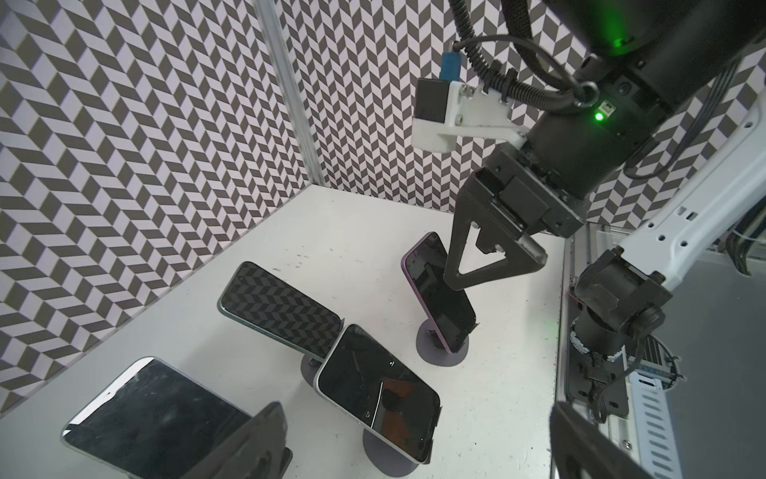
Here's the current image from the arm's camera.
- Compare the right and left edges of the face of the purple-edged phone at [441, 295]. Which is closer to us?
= The left edge.
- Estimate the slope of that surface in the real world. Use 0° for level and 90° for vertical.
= 59°.
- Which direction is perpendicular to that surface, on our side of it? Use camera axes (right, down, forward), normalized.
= (0.55, -0.09, -0.83)
